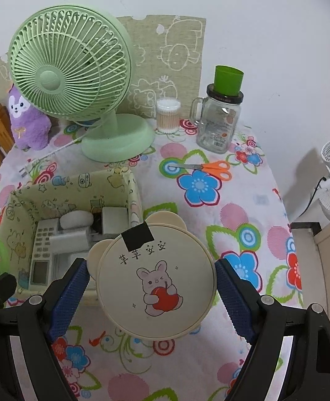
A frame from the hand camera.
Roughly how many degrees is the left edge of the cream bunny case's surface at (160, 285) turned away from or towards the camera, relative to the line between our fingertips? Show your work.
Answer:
Normal (right, down, forward): [0.05, -0.44, -0.90]
Line between the fingertips: [1.00, 0.01, 0.07]
Result: 1° away from the camera.
